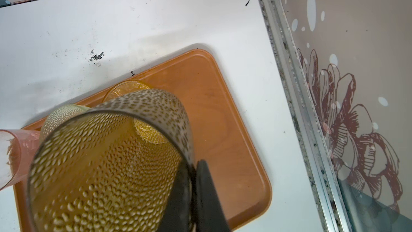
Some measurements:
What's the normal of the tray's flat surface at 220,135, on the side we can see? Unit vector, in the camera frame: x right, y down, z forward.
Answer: (0.03, 0.03, -1.00)
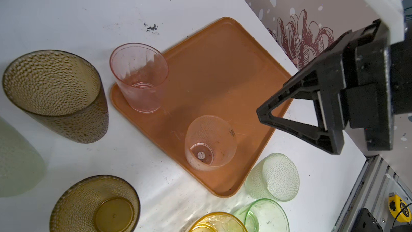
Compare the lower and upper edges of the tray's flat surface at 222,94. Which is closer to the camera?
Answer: lower
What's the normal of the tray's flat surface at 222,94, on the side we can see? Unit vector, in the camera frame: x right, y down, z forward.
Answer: (0.26, -0.49, -0.83)
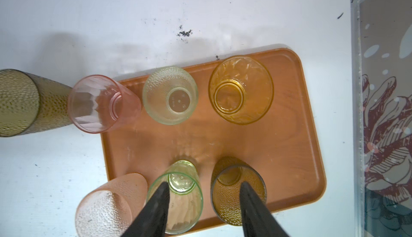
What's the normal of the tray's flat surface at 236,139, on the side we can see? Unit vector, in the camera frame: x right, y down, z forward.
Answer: (0.03, 0.03, -1.00)
